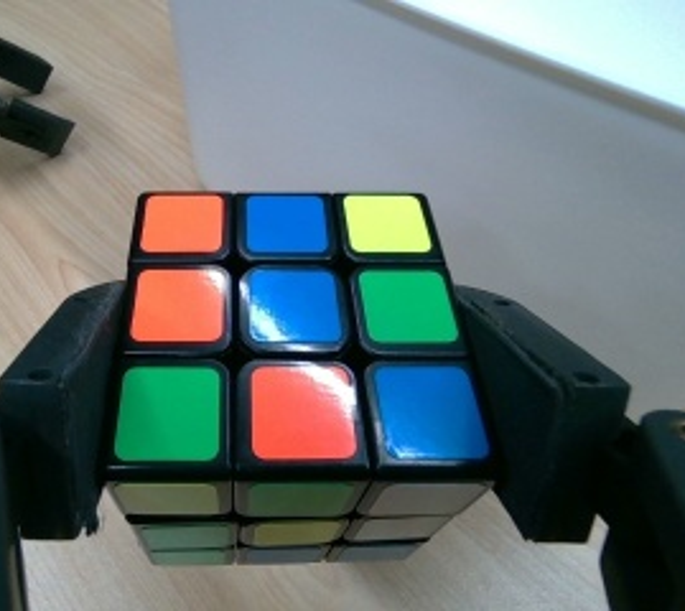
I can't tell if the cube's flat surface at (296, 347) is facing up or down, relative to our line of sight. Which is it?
Up
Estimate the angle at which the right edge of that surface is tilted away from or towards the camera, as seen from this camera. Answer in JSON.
{"direction": "away", "degrees": 6}
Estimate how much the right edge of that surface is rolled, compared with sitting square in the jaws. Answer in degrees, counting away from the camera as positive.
0
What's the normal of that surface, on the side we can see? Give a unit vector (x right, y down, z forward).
[0.15, -0.56, -0.81]
